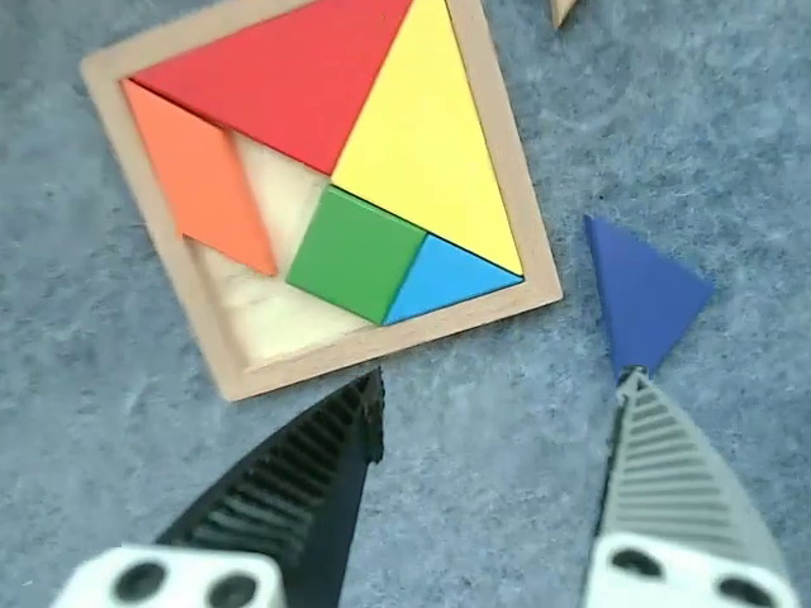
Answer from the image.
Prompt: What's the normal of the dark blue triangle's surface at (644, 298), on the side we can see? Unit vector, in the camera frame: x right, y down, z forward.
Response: x=-0.08, y=0.24, z=-0.97

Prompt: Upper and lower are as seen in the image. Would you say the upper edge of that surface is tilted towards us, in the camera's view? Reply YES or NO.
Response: YES

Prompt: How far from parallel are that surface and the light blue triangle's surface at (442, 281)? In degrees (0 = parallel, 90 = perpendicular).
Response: 3°

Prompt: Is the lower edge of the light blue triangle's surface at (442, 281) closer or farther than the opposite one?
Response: farther

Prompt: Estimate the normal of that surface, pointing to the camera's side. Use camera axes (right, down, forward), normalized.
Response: x=-0.05, y=0.28, z=-0.96

